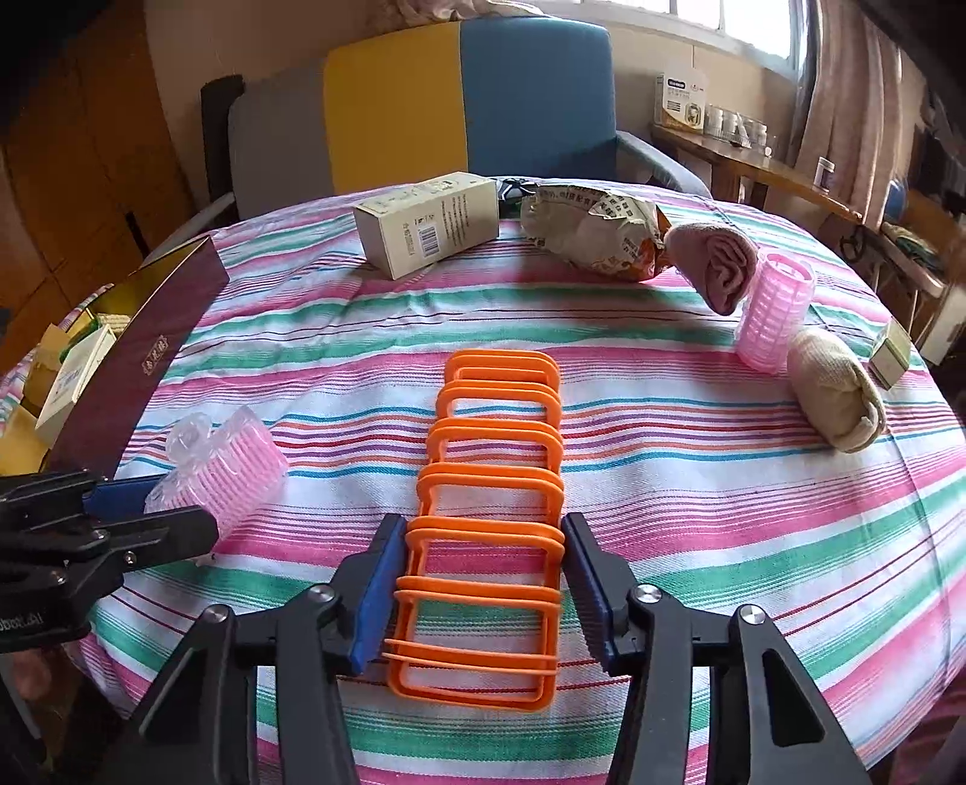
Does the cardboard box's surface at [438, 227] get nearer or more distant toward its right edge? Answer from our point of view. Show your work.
Normal (right, down, forward): [0.60, 0.54, -0.59]
Result: more distant
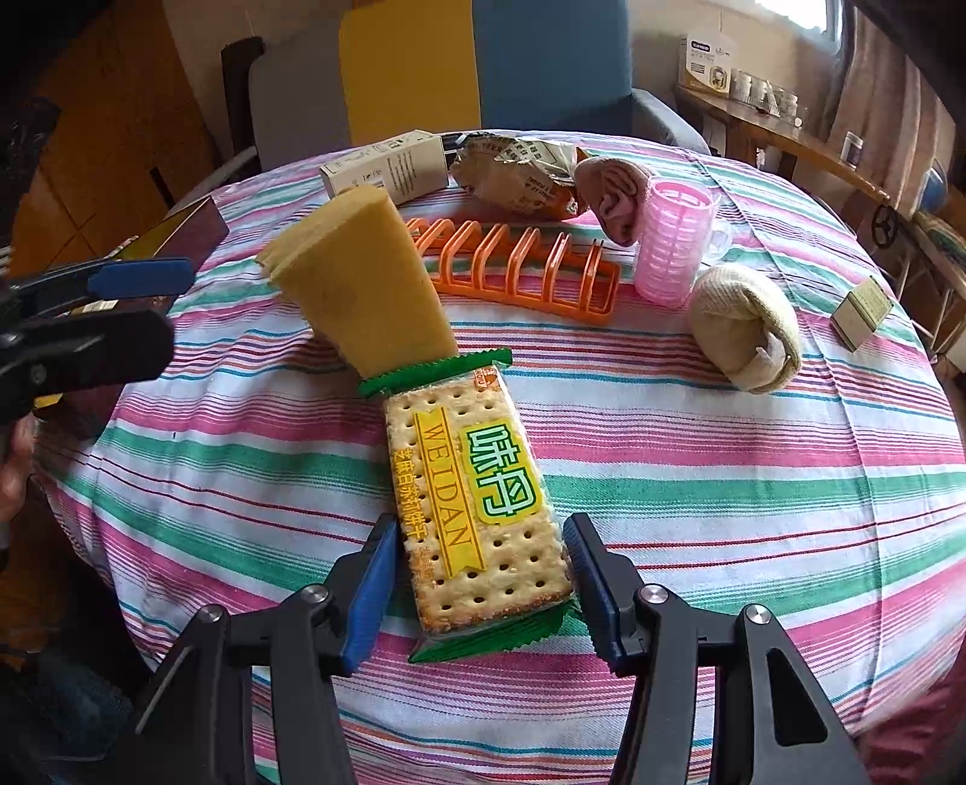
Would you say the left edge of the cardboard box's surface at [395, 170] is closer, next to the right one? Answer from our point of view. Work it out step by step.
Normal (right, down, forward): [0.51, 0.65, -0.56]
Result: yes
